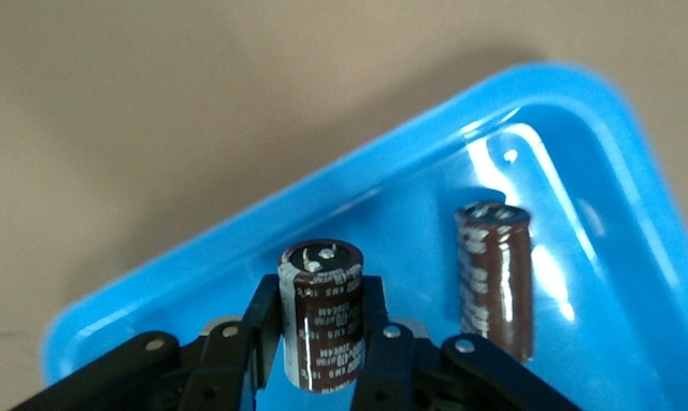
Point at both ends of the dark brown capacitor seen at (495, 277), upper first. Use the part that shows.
(491, 202) and (499, 360)
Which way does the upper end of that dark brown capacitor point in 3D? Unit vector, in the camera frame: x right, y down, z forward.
x=-0.12, y=-0.95, z=-0.28
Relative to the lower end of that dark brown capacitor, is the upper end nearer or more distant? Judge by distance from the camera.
nearer
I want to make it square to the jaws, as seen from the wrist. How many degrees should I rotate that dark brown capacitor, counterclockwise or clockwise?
turn it clockwise by 5 degrees
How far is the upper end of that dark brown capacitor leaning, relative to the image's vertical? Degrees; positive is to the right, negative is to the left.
-3
